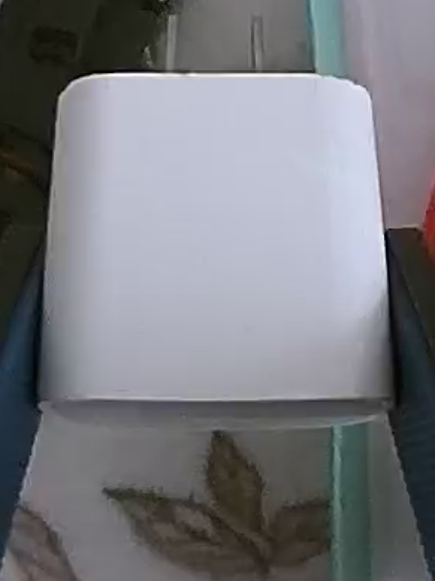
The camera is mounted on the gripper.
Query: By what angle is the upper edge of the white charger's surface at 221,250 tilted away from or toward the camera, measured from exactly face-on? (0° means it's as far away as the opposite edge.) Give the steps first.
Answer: Normal (right, down, forward): [0.03, -0.22, -0.97]
Result: away by 15°
